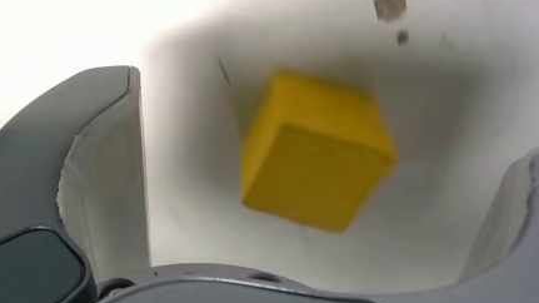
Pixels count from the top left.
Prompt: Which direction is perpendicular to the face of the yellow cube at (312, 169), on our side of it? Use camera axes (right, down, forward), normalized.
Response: [0.00, 0.58, -0.81]

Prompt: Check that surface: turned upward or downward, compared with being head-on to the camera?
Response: Downward

